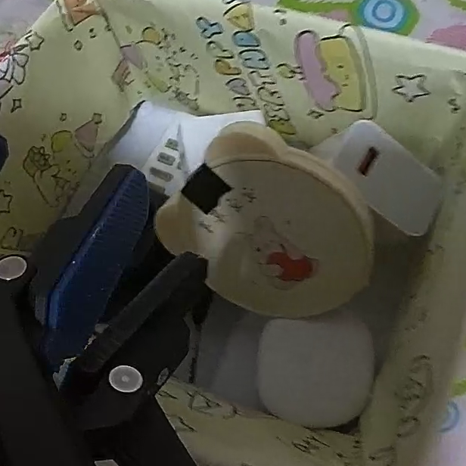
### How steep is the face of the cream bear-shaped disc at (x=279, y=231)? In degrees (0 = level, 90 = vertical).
53°

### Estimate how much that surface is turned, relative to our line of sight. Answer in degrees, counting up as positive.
-34

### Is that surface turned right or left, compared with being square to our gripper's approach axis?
Left

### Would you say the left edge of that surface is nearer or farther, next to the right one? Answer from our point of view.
Farther

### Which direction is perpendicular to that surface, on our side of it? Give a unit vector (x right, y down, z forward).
[-0.33, 0.53, -0.78]

